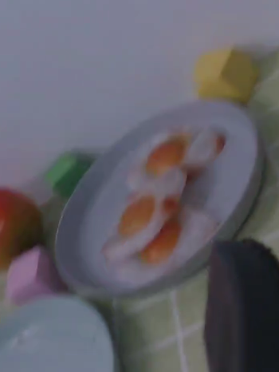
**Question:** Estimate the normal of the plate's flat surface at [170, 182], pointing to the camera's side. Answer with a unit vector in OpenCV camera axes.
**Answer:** x=-0.60, y=-0.60, z=-0.53

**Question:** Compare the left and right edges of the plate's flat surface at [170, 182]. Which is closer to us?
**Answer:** right

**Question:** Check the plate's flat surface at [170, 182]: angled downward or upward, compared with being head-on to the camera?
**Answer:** up

